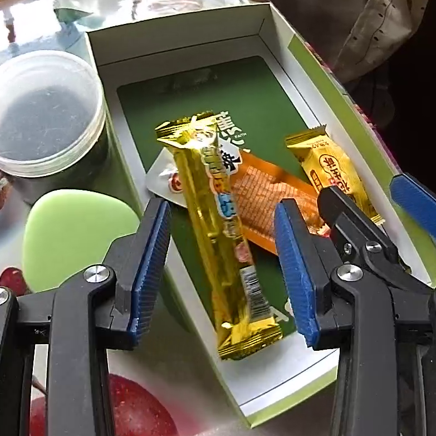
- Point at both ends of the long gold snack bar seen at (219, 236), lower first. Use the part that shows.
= (254, 354) and (187, 116)
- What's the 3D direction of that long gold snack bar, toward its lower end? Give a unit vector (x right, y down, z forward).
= (0.27, 0.96, -0.09)
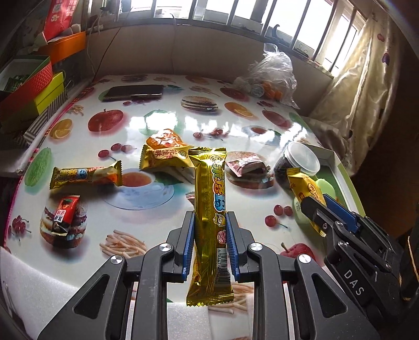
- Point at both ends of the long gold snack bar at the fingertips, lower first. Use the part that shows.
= (209, 306) and (210, 147)
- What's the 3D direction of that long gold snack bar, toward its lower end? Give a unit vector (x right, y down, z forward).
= (-0.01, 0.90, -0.43)
